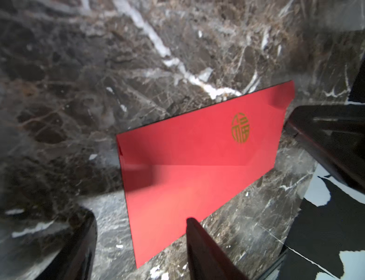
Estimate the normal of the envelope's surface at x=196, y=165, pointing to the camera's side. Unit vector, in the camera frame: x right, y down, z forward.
[0.69, 0.31, -0.65]
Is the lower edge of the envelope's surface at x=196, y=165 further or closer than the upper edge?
further
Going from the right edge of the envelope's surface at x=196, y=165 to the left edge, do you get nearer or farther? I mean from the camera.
nearer
